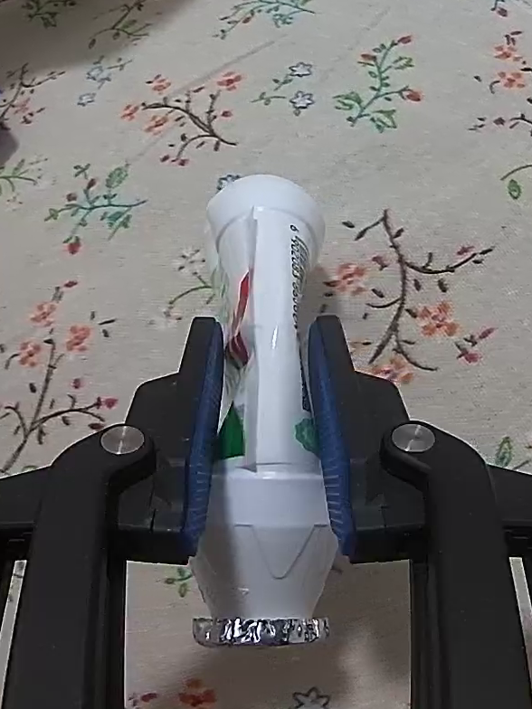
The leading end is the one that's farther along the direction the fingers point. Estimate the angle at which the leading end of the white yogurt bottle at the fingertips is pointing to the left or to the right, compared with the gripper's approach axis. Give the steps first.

Ends: upper (260, 174); lower (268, 647)
Axis, lower to upper (right, down, forward): [-0.02, -0.81, 0.59]
Fingers: [0.00, -0.52, 0.85]
Result: to the left by 1°

